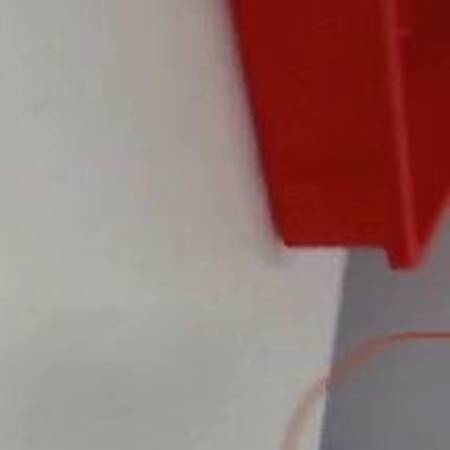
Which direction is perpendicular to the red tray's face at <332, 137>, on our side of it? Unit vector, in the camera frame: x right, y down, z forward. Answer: (-0.46, 0.57, -0.68)
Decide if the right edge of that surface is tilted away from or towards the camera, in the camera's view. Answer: towards
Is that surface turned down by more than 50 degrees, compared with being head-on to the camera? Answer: no
